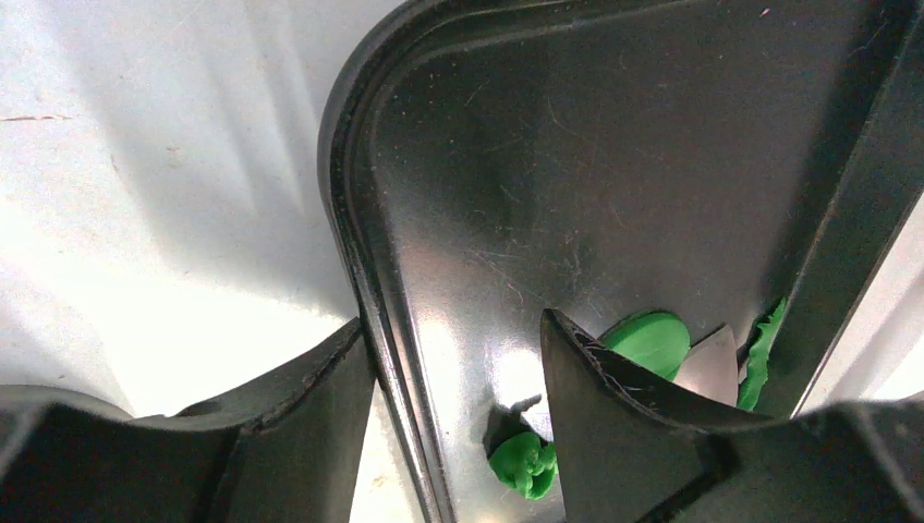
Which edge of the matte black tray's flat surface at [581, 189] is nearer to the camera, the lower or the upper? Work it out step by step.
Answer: Normal (right, down, forward): x=0.40, y=0.51, z=-0.76
Result: upper
